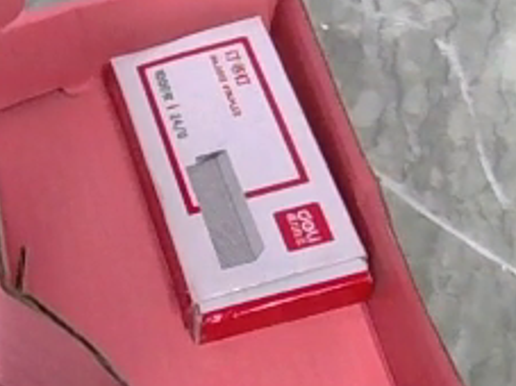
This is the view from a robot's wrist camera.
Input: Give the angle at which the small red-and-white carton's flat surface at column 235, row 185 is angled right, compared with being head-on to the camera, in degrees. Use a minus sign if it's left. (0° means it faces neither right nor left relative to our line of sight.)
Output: 3
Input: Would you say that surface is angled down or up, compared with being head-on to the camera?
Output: up
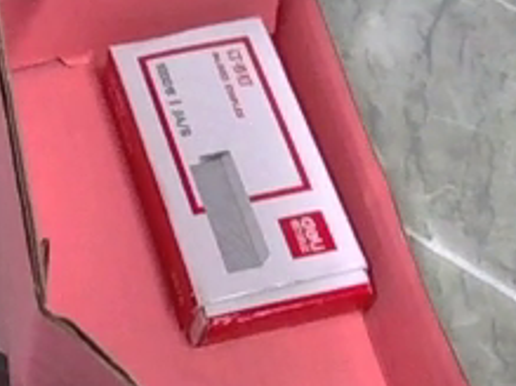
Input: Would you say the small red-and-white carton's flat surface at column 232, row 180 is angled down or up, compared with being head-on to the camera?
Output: up
